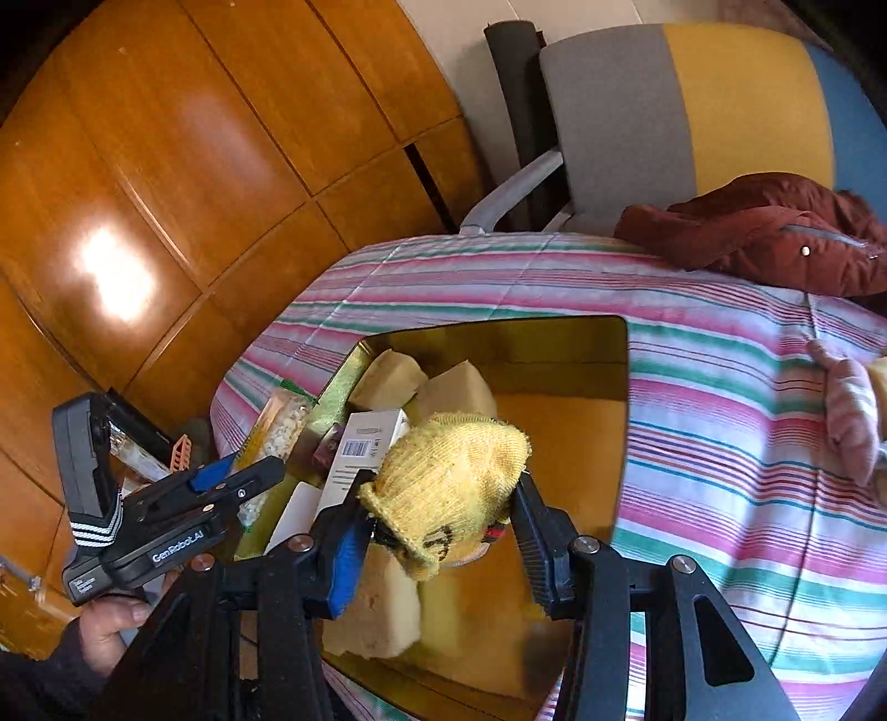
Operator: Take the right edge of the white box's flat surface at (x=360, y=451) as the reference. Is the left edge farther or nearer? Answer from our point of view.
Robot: farther
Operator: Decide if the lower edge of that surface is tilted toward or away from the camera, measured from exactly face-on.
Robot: toward the camera
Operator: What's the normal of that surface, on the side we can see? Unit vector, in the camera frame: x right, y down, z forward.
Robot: (-0.37, -0.67, -0.65)
